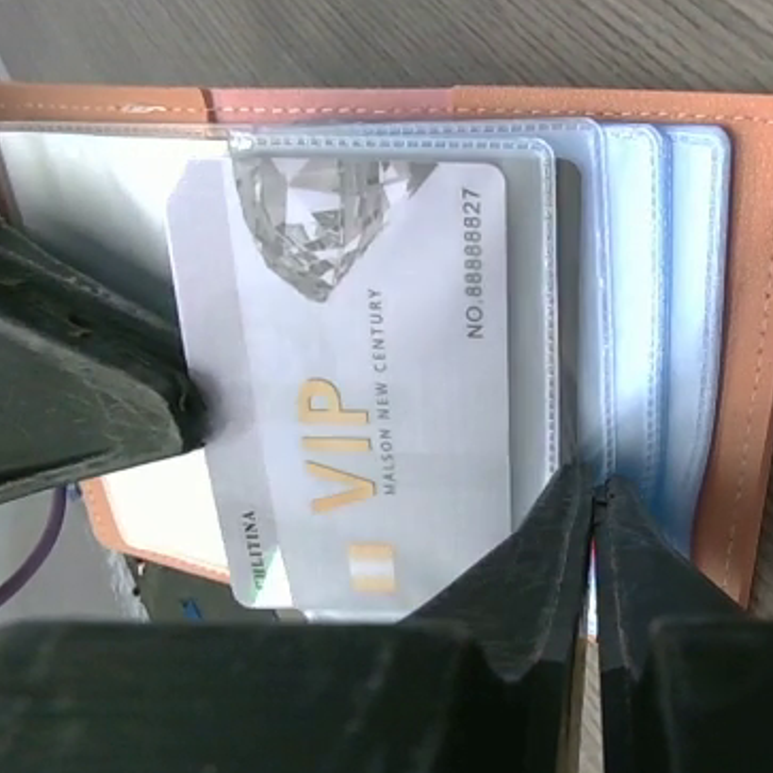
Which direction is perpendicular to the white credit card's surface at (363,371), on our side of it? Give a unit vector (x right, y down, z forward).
[-0.36, 0.32, -0.88]

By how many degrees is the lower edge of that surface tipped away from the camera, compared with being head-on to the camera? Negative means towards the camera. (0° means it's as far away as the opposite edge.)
19

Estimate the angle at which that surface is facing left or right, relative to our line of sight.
24° left

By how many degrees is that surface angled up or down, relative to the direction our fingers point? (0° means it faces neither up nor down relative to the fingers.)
31° up

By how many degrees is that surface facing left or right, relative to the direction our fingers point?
8° left

